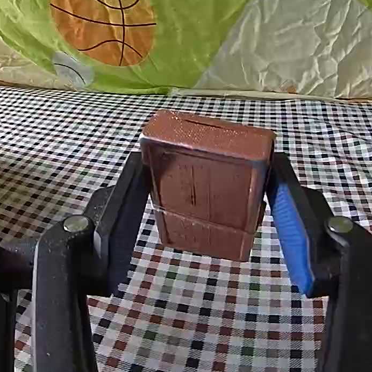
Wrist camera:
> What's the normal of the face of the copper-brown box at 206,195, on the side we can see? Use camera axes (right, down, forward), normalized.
x=-0.26, y=0.68, z=-0.69
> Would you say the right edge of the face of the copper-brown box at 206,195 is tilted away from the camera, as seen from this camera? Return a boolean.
false
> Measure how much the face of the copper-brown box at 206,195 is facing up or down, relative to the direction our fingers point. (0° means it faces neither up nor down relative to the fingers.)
down by 10°
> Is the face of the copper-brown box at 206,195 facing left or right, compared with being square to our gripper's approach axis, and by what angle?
left by 13°
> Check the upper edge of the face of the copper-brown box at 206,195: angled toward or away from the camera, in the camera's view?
toward the camera
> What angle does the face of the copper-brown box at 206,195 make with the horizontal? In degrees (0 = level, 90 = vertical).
84°
